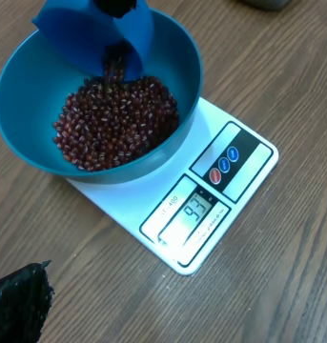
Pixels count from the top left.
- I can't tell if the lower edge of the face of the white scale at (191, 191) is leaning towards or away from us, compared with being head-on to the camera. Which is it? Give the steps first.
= Normal (right, down, forward): [-0.09, -0.34, -0.94]
Result: Towards us
